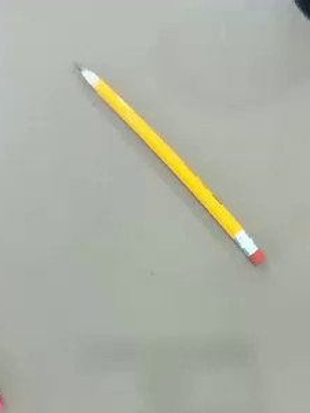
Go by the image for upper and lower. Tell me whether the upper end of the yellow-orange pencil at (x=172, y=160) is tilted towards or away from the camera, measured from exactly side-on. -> Away.
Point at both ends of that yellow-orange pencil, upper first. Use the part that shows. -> (x=77, y=64) and (x=261, y=262)
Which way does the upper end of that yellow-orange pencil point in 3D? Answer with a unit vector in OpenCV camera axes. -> [-0.62, -0.72, 0.30]
